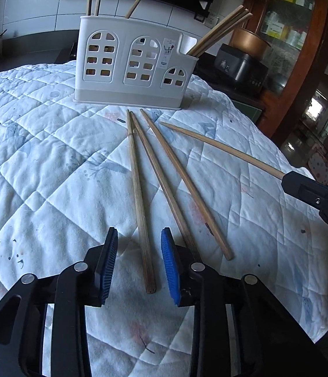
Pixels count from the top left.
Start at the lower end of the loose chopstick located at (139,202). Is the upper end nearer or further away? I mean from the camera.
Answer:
further away
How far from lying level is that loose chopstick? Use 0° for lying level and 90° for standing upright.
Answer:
0 degrees
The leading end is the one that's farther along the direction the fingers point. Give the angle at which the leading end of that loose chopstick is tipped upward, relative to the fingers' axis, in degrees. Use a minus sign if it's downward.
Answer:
37
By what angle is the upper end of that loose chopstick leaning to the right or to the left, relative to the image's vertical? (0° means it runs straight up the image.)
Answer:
7 degrees left
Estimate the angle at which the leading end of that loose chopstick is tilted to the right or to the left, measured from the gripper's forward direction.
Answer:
7 degrees left
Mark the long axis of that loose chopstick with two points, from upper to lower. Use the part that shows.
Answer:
(127,110) and (151,294)
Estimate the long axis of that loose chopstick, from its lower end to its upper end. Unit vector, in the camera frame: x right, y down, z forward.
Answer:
(-0.19, -0.79, 0.59)
